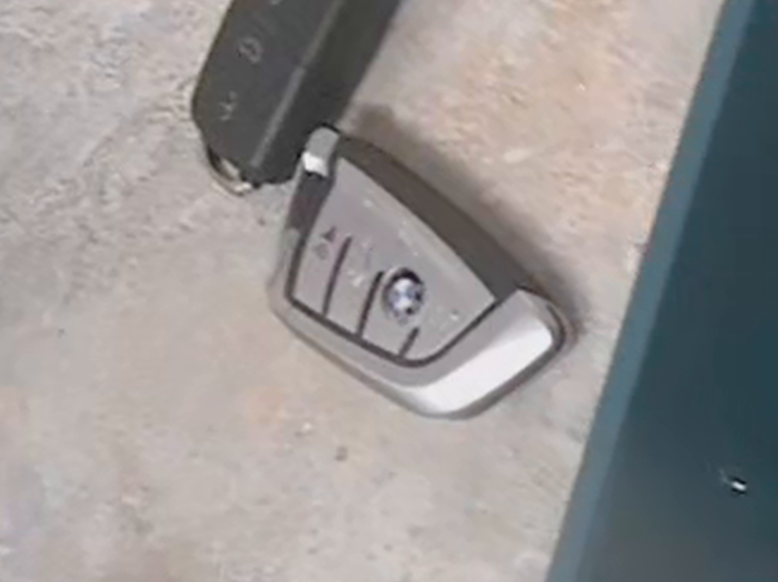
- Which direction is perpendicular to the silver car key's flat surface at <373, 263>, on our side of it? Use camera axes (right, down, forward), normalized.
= (-0.72, -0.10, -0.69)
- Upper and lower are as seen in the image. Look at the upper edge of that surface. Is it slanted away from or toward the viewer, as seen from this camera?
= Away from the viewer
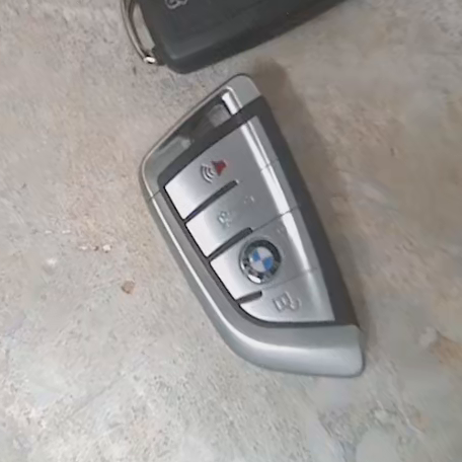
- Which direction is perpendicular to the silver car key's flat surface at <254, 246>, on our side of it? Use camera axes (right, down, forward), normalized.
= (-0.18, 0.09, -0.98)
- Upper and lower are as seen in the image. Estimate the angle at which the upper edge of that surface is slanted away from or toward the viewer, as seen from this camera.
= 7 degrees toward the viewer
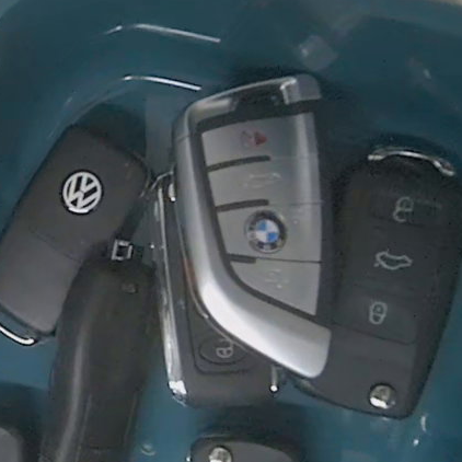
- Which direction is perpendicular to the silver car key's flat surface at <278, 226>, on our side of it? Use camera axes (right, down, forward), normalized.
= (0.20, -0.22, -0.96)
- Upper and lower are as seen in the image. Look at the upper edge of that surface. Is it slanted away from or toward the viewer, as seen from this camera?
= Away from the viewer
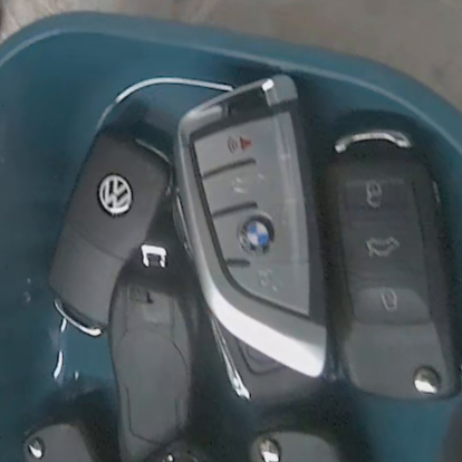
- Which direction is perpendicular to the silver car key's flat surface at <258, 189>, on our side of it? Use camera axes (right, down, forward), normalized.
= (-0.19, -0.04, -0.98)
